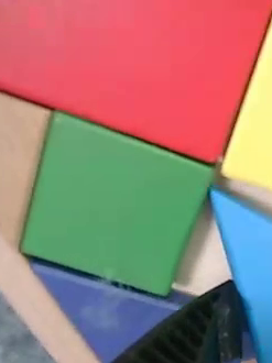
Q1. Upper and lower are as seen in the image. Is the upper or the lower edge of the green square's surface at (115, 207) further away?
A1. The lower edge

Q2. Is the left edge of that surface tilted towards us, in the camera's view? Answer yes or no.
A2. No

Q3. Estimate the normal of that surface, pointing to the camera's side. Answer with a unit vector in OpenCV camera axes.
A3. x=-0.20, y=0.31, z=-0.93

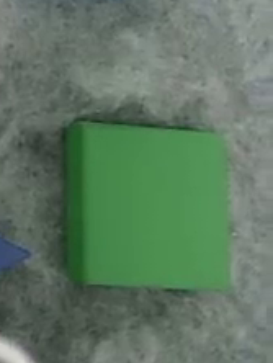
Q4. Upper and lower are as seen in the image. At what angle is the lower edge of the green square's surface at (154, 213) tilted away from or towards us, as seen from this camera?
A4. 6° away from us

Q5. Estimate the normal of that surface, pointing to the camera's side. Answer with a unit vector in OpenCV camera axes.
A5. x=0.56, y=0.06, z=-0.83

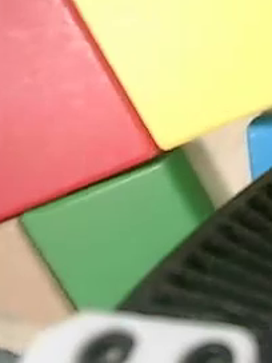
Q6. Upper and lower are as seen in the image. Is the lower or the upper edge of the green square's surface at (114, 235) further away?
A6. The lower edge

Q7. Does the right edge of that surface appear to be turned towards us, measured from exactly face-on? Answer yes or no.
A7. Yes

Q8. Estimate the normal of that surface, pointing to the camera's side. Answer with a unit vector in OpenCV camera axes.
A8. x=-0.41, y=0.42, z=-0.81

